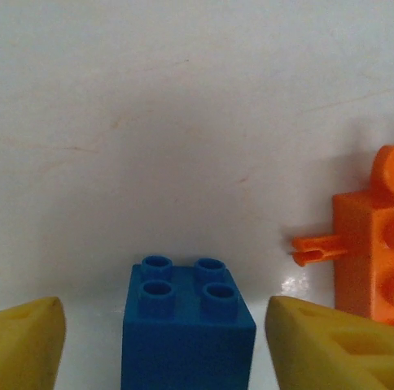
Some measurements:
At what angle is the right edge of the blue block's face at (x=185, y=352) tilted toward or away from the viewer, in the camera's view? Away from the viewer by 4°.
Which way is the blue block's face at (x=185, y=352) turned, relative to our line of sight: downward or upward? Downward.
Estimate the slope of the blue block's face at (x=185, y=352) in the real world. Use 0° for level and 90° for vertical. 2°.
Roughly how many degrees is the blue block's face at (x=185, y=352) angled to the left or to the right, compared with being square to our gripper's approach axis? 0°.
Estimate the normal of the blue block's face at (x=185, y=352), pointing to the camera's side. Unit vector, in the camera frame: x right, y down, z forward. [0.10, 0.23, -0.97]
